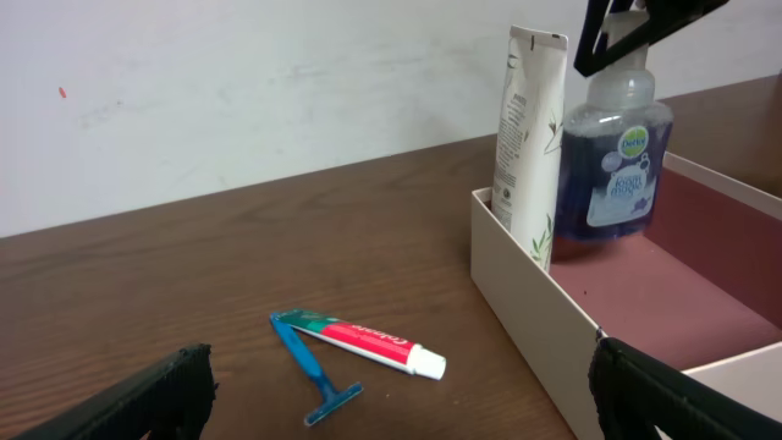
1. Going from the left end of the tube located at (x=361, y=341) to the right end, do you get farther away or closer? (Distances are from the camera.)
closer
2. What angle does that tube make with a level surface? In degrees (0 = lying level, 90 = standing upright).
1°
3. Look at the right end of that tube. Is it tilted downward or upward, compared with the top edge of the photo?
down
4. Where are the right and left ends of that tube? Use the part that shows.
(x=444, y=370) and (x=279, y=311)
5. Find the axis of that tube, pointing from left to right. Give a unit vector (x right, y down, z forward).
x=0.88, y=0.16, z=-0.46
